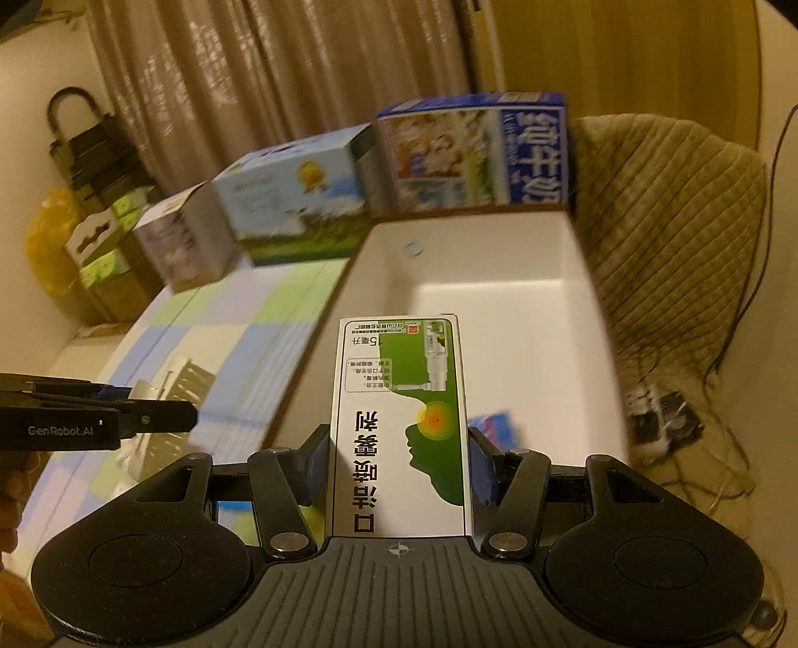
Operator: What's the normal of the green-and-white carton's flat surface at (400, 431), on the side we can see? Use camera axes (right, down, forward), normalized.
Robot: [-0.05, -0.58, -0.81]
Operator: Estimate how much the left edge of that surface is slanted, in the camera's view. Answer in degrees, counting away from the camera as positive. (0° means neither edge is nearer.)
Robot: 3
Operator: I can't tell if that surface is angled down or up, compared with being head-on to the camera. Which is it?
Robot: Up.
